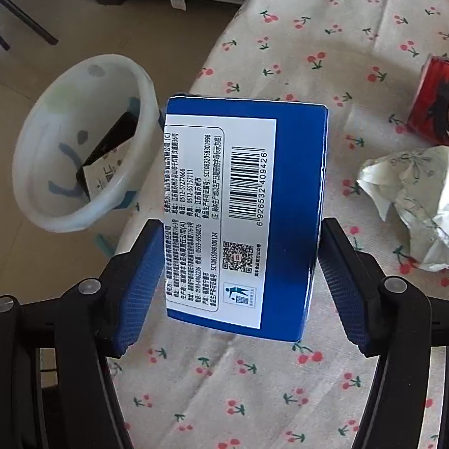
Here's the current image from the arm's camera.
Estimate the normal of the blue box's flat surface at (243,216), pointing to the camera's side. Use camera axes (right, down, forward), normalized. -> x=-0.30, y=0.30, z=-0.90
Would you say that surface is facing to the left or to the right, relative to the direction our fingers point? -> To the left
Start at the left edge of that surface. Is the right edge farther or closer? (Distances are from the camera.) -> Closer
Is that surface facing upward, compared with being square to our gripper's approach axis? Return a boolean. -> True
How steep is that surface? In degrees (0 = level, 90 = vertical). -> 28 degrees
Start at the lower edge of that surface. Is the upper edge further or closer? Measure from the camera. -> Closer
